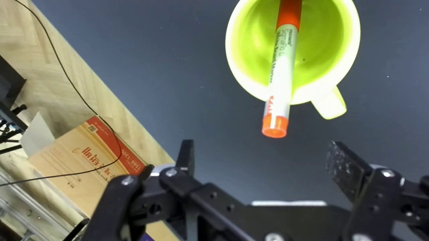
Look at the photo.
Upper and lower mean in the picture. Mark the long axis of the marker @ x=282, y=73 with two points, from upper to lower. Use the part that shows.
x=290, y=0 and x=274, y=138
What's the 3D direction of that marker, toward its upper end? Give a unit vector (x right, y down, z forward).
x=0.20, y=-0.91, z=0.36
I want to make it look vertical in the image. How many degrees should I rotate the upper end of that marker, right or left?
turn it 7 degrees left
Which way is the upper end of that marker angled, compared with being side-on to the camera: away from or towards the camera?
away
